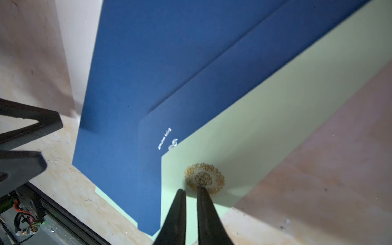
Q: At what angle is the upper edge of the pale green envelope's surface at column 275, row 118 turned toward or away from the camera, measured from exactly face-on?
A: 22° toward the camera
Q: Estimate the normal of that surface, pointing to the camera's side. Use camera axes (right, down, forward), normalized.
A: x=-0.24, y=0.39, z=-0.89
